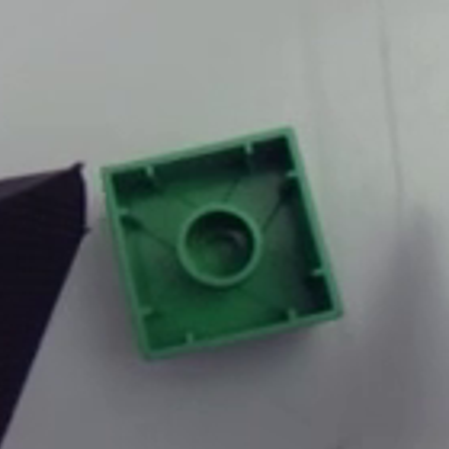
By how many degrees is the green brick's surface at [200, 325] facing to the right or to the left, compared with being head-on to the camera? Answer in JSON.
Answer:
{"direction": "left", "degrees": 5}
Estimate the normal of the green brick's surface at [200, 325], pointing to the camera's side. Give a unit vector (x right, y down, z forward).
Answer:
x=-0.05, y=-0.08, z=-1.00
